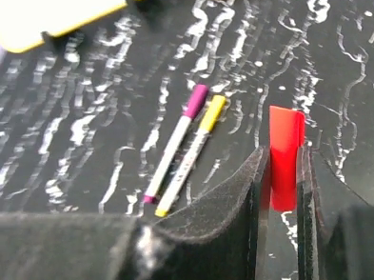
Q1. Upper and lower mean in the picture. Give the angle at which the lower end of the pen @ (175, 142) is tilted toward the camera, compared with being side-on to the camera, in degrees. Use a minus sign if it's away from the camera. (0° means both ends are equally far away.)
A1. 6

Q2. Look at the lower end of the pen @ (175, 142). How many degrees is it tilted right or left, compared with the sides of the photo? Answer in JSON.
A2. {"direction": "left", "degrees": 27}

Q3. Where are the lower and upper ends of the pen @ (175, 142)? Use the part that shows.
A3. (145, 202) and (203, 85)

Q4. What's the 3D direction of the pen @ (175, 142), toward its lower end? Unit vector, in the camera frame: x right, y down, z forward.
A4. x=-0.42, y=0.90, z=-0.11

